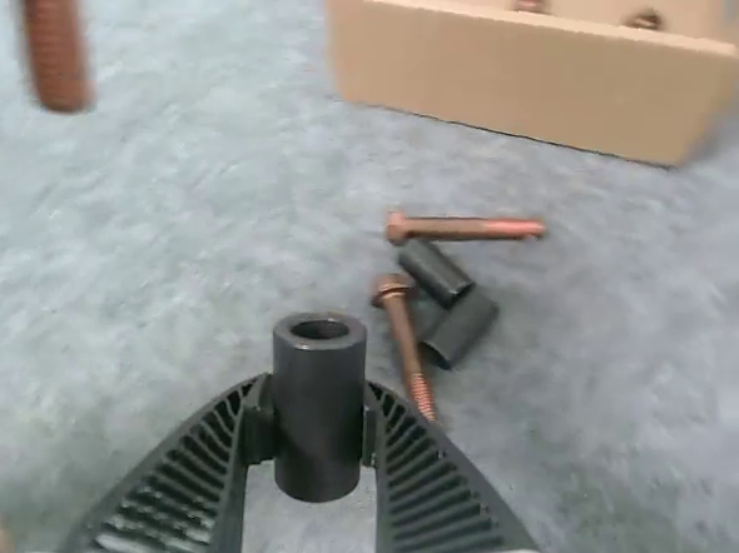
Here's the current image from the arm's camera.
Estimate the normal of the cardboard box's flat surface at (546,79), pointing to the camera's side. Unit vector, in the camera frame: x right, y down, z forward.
x=-0.38, y=0.82, z=-0.43

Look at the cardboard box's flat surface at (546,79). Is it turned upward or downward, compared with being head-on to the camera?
Down.

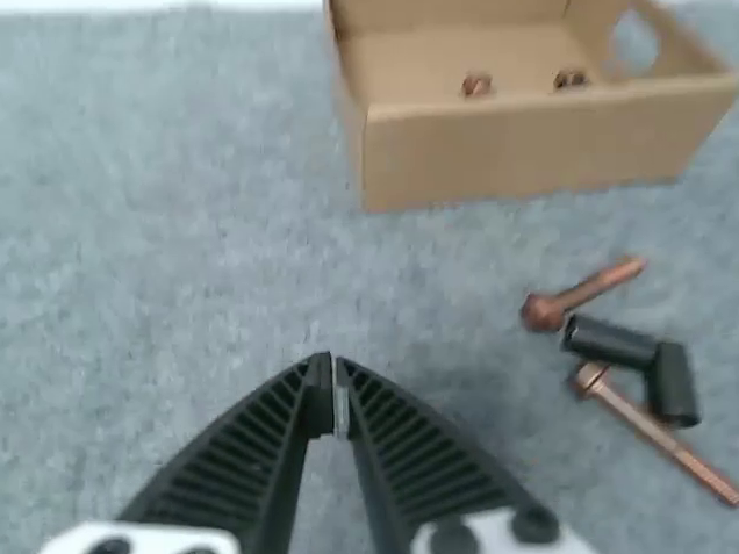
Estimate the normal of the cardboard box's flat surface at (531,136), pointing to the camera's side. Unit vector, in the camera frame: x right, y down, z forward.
x=0.15, y=0.81, z=-0.56

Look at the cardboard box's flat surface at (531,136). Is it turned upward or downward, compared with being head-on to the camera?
Down.

